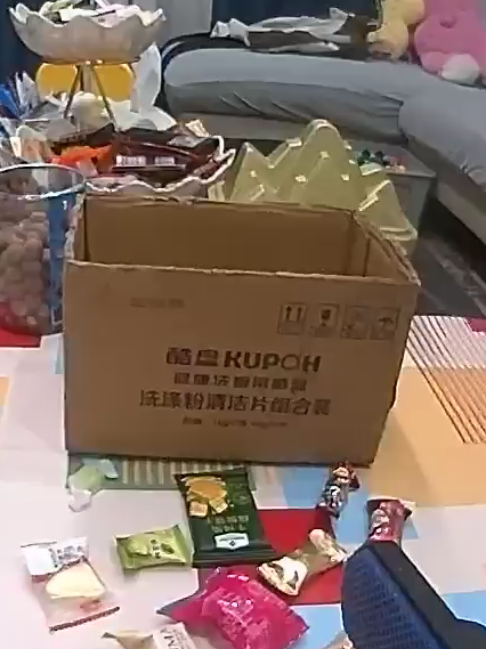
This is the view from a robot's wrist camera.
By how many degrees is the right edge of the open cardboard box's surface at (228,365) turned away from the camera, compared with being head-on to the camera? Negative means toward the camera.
6

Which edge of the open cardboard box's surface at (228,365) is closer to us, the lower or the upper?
upper

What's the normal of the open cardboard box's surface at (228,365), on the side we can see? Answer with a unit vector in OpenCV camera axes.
(0.10, 0.51, -0.86)

